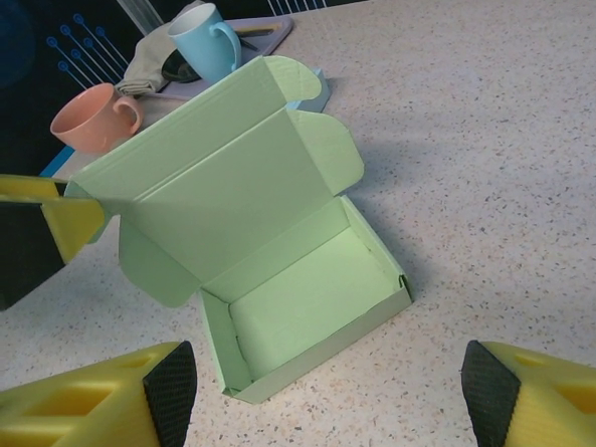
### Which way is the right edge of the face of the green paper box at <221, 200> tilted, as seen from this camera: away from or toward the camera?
Away

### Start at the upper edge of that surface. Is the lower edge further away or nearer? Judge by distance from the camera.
Further away

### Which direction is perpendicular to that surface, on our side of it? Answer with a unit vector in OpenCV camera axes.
[0.37, 0.56, -0.74]

